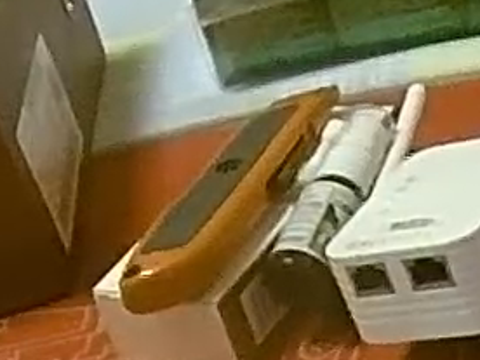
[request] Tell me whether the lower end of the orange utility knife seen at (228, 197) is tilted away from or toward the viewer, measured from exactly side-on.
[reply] toward
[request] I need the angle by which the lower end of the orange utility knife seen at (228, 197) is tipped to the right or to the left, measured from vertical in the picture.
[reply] left by 39 degrees
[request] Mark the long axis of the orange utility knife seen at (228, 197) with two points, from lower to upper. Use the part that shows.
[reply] (134, 316) and (325, 82)
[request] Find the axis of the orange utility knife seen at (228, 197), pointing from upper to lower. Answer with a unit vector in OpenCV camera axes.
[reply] x=-0.43, y=0.54, z=-0.72
